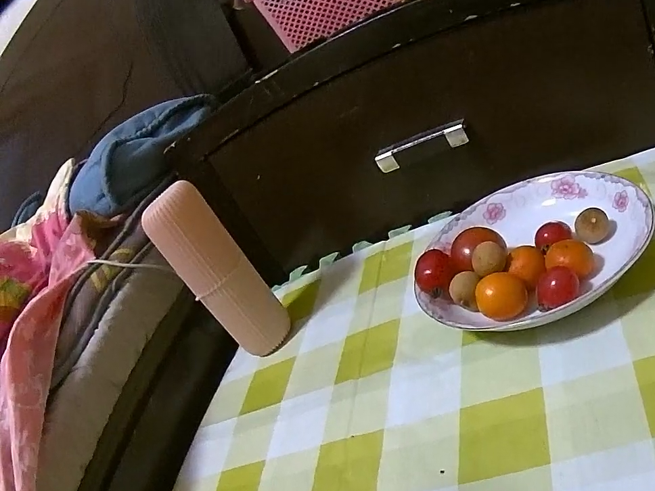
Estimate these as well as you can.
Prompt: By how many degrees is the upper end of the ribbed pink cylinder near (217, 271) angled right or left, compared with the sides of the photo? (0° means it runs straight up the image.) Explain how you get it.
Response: Ends: upper (162, 192); lower (277, 348)
Result: 37 degrees left.

